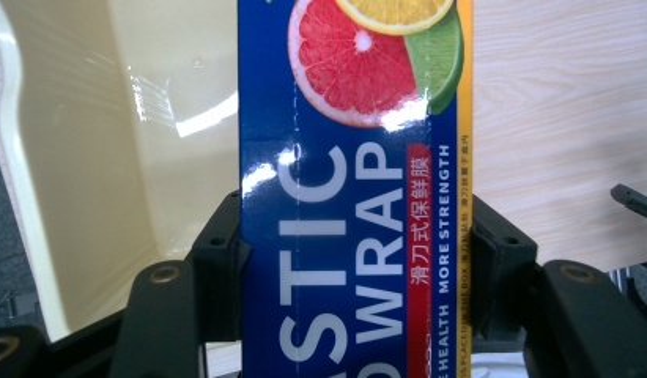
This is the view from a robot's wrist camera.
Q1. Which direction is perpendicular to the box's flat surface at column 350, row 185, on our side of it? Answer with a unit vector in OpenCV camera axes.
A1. (0.05, 0.02, -1.00)

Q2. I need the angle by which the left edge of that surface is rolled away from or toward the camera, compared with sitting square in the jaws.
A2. Toward the camera by 1 degree

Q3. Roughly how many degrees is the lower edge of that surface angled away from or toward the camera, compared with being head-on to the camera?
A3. 0 degrees

